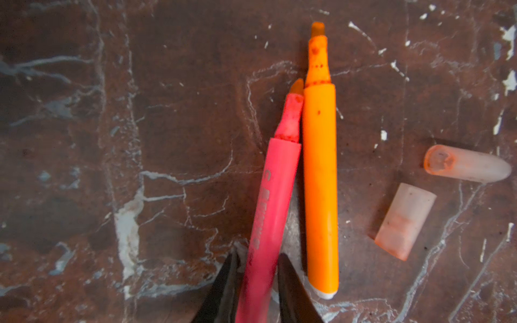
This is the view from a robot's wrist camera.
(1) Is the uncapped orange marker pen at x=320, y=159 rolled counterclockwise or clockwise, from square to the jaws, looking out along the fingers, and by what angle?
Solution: counterclockwise by 3 deg
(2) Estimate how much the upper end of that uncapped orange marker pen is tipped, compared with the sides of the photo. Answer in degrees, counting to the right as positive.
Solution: -1
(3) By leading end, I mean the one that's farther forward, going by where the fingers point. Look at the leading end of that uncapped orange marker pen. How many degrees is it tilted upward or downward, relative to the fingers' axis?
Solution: upward by 71 deg
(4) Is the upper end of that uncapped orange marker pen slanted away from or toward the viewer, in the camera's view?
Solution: toward the viewer
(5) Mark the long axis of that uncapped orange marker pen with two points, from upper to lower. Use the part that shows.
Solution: x=318, y=21 and x=321, y=297
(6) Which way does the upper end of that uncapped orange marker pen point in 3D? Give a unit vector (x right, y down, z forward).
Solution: [-0.05, -0.99, -0.13]
